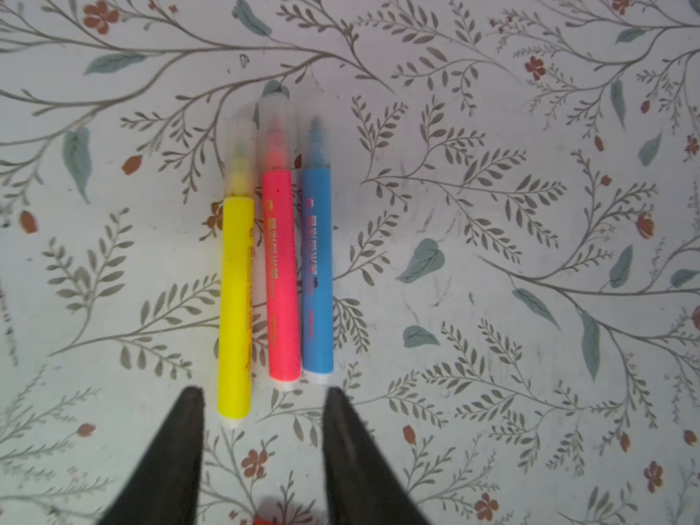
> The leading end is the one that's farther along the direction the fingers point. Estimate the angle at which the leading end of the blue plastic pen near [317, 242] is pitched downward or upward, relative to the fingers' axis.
Up by 58 deg.
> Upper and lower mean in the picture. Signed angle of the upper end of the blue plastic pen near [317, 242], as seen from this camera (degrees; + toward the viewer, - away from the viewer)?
0
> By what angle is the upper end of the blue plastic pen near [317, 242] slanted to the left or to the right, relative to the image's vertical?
0 deg.
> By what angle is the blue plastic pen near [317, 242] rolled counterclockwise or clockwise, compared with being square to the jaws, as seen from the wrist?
CW by 1 deg.
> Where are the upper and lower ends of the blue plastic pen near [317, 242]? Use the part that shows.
[316, 116] and [318, 376]
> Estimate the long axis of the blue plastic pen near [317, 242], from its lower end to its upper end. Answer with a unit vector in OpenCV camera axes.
(0.00, -1.00, -0.05)
